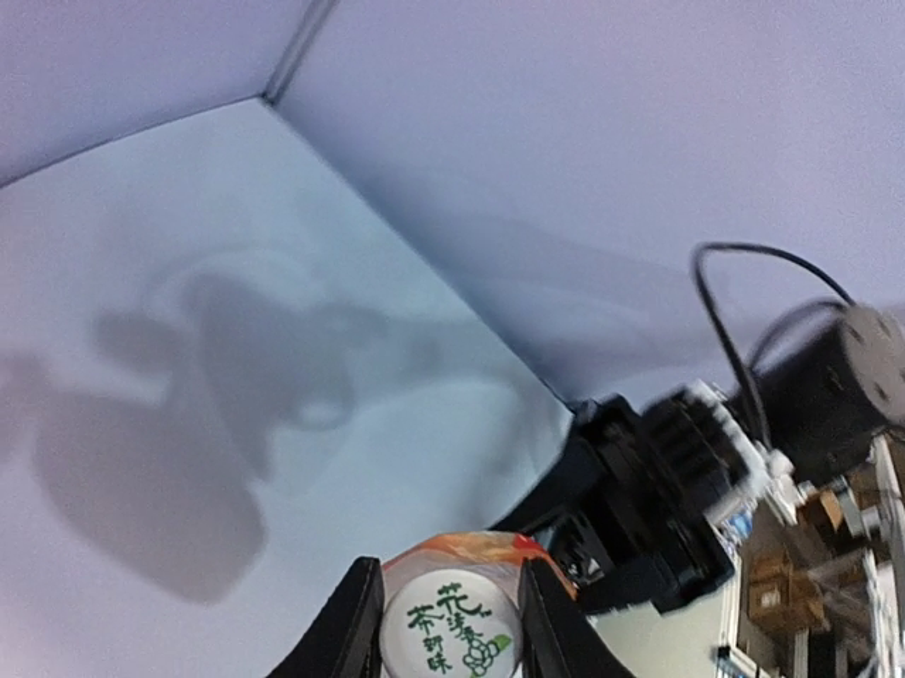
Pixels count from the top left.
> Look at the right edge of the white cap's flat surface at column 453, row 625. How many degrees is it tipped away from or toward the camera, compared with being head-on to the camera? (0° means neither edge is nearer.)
Away by 4°
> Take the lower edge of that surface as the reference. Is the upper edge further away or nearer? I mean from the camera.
Further away
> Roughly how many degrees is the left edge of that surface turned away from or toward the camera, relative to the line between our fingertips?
Toward by 4°
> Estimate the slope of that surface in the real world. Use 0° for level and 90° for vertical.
33°
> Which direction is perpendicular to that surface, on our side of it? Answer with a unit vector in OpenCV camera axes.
x=0.07, y=-0.68, z=-0.73
